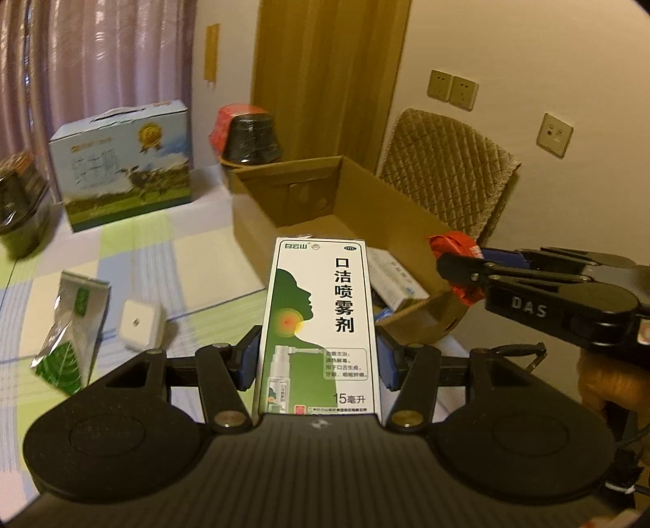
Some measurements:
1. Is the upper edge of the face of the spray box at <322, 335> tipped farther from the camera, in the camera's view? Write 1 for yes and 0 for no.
1
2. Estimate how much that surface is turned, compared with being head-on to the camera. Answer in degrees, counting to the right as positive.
2
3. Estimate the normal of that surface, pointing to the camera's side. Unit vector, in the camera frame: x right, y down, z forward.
(0.03, -0.66, -0.75)
